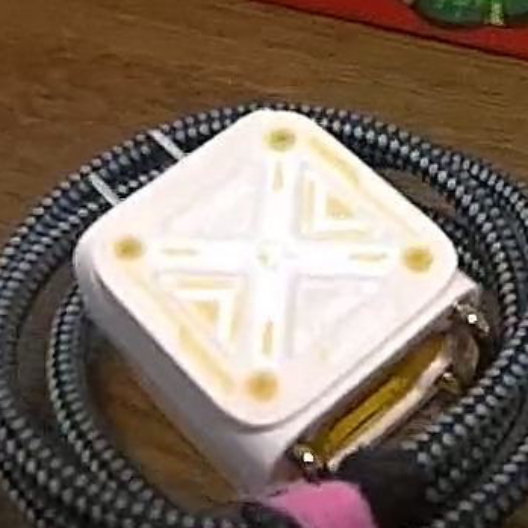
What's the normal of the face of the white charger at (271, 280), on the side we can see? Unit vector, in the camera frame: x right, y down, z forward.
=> (-0.02, -0.49, -0.87)
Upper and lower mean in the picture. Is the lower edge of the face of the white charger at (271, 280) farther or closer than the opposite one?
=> Closer
